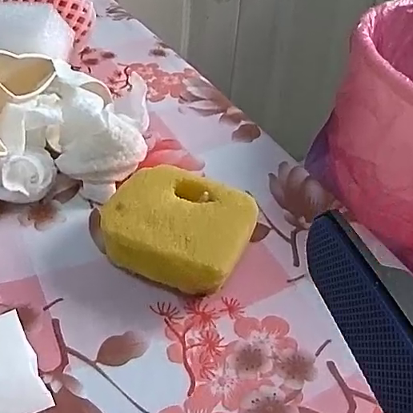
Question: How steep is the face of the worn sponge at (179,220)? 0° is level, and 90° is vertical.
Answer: 5 degrees

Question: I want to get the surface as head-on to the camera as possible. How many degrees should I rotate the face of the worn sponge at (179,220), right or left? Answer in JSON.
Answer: {"turn": "left", "degrees": 2}

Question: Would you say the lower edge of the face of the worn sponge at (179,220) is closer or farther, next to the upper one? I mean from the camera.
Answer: Closer

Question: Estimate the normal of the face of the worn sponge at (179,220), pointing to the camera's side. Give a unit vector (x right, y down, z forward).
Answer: (0.05, -0.67, -0.74)

